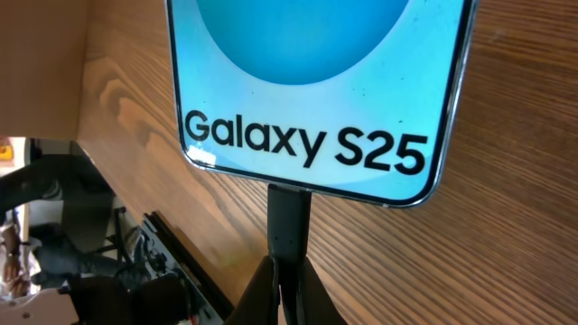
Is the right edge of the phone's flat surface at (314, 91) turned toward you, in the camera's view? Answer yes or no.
Yes.
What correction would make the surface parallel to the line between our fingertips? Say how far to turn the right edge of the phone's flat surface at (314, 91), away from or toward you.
Turn it away from me by 23 degrees.
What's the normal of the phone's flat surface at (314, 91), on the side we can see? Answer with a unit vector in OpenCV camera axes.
[-0.39, 0.27, -0.88]
